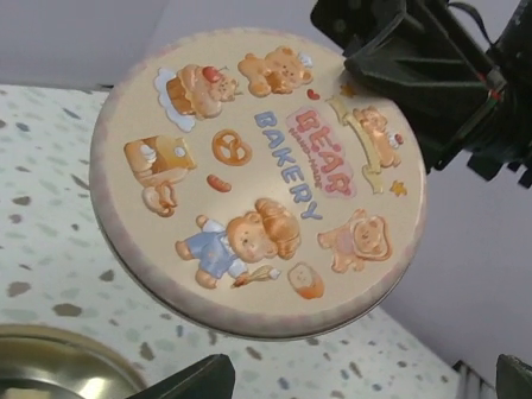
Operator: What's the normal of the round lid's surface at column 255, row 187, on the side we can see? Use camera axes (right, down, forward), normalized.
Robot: (0.13, -0.41, -0.90)
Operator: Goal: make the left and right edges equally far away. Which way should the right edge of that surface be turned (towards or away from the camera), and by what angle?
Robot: turn it towards the camera by 7°
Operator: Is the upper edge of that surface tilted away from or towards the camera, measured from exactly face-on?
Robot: away
